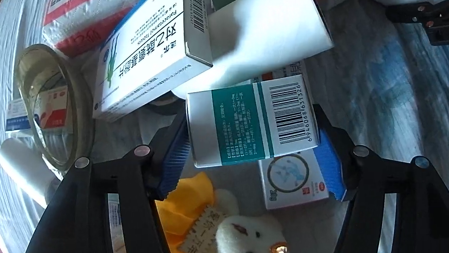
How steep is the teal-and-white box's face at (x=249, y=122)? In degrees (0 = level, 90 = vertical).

4°

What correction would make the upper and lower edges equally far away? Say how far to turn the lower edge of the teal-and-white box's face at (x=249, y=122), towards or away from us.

turn it away from us by 3°

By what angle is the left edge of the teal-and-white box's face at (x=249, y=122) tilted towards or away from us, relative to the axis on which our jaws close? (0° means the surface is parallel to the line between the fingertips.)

away from us by 3°

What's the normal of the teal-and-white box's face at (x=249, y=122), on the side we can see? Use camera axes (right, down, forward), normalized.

x=-0.15, y=-0.04, z=-0.99

